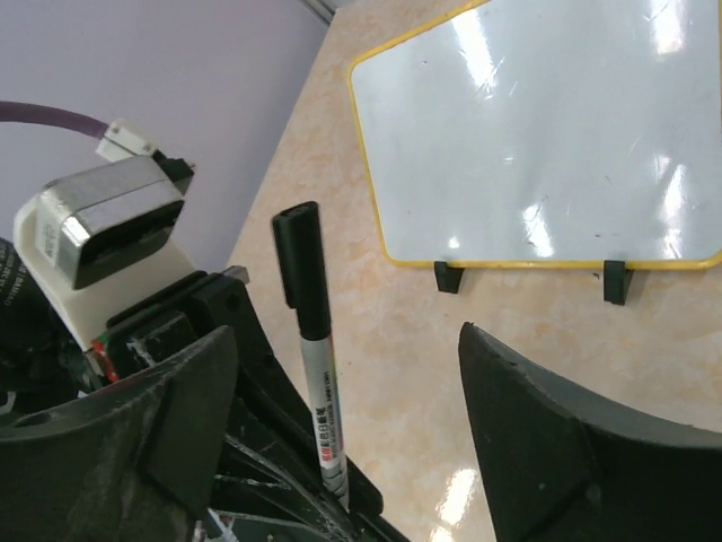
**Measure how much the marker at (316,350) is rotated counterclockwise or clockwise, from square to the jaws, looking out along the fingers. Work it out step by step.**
Ends: upper (293,204); lower (343,509)
Axis, lower to upper (right, down, forward): (-0.08, -0.87, -0.49)
Fingers: (0.00, -0.76, 0.65)
Result: CCW by 6 deg.

